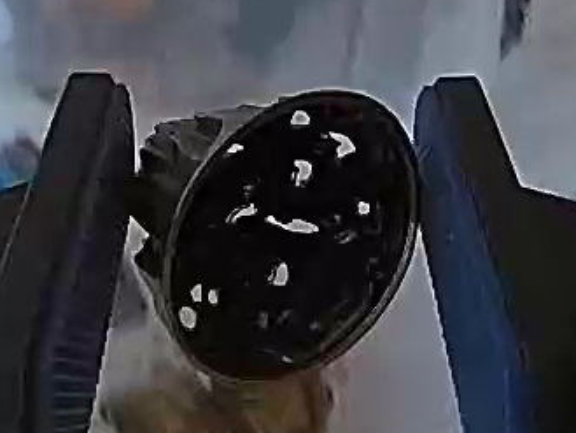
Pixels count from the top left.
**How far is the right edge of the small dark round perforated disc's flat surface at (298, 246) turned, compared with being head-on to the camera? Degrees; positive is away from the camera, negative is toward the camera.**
23

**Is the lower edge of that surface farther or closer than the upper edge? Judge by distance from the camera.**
farther

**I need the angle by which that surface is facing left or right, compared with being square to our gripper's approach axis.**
right by 20°

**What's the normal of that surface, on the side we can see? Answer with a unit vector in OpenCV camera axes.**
(0.36, 0.31, -0.88)

